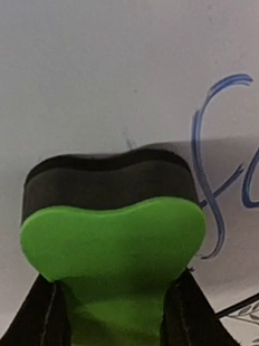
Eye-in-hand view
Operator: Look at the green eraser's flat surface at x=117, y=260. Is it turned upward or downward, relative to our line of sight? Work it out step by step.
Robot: Normal (right, down, forward): [0.05, 0.58, -0.82]
Result: down
